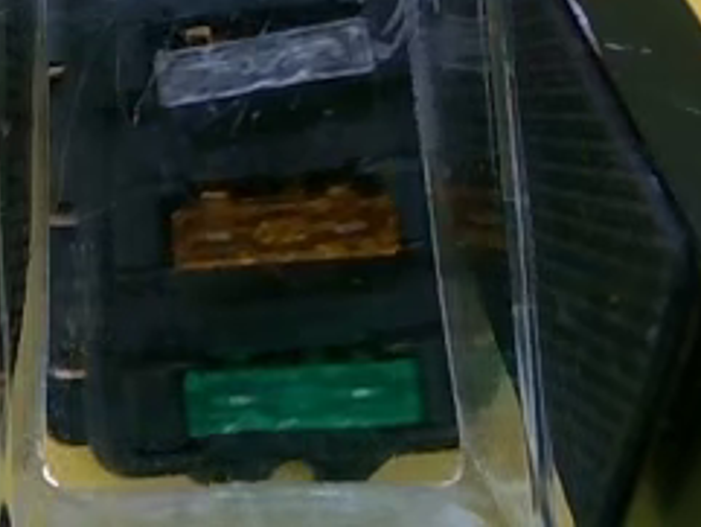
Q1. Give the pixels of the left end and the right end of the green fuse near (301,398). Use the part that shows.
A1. (184,403) and (421,393)

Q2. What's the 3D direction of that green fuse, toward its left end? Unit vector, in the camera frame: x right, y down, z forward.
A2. x=-0.99, y=0.08, z=-0.11

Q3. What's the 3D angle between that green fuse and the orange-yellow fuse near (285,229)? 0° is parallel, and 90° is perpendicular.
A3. 2 degrees

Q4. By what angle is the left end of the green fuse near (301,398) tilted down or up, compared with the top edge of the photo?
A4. 2 degrees down

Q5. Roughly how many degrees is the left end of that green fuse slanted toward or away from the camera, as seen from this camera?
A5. 4 degrees toward

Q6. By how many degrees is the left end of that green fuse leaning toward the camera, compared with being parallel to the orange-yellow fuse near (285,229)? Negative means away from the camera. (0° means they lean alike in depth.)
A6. 2

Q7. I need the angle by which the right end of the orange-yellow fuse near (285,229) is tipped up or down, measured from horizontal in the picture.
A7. 5 degrees up

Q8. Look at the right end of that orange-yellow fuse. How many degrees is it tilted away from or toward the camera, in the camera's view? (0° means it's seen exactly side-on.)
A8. 2 degrees away

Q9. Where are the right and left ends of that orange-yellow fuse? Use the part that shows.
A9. (400,220) and (171,238)

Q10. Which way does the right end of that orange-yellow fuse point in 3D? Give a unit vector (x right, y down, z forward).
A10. x=0.99, y=-0.10, z=0.08

